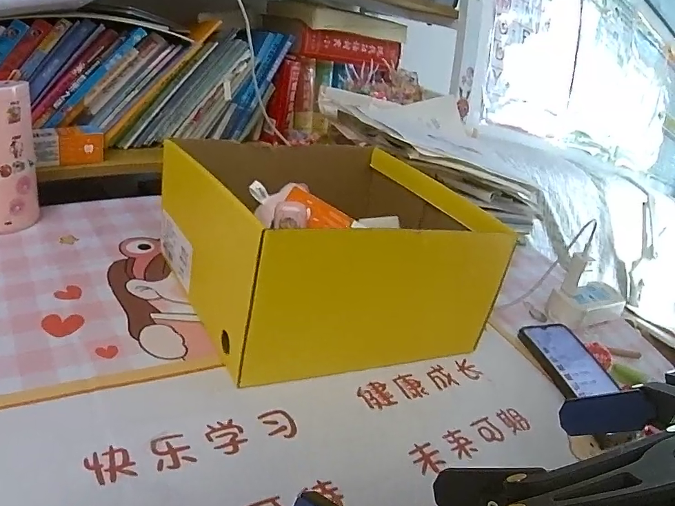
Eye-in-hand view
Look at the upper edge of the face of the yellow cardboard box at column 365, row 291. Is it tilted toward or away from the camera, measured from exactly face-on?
toward the camera
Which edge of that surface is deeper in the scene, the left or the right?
the right edge
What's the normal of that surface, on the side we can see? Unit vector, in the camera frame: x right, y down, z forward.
[0.50, 0.46, -0.73]
